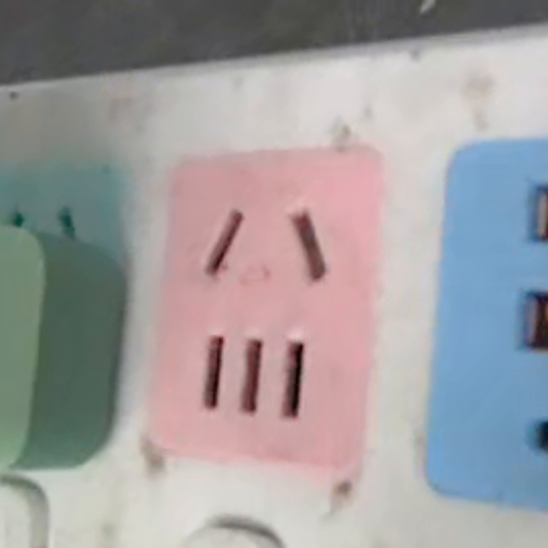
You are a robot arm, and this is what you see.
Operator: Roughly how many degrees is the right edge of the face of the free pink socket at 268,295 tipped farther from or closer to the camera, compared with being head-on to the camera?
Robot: 43° closer
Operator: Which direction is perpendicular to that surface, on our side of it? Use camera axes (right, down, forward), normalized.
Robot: (-0.68, -0.11, -0.72)
